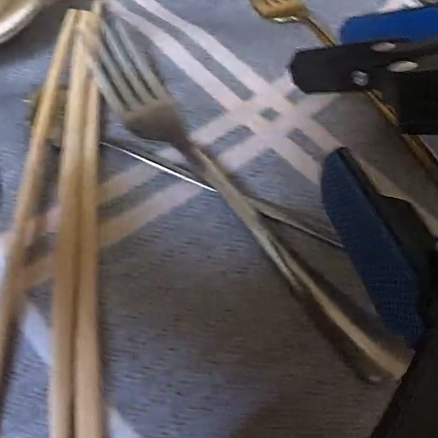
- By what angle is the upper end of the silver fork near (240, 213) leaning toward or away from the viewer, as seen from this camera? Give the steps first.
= Ends: upper (90, 34); lower (395, 381)
Axis, lower to upper (right, down, forward): [-0.61, -0.74, 0.27]
Result: Away from the viewer by 19°
